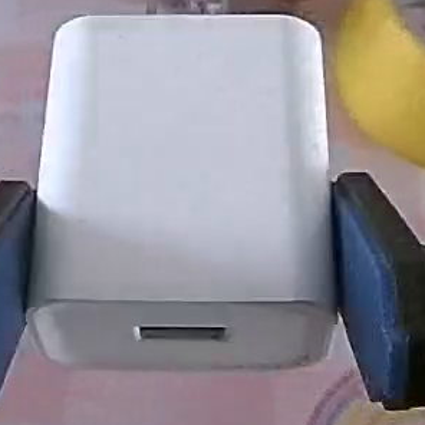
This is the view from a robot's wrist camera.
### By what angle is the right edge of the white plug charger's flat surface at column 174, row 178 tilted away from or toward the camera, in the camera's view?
3° toward

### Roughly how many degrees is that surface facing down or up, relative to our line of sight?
32° up

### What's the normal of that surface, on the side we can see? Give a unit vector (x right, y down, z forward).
(-0.02, -0.50, -0.87)

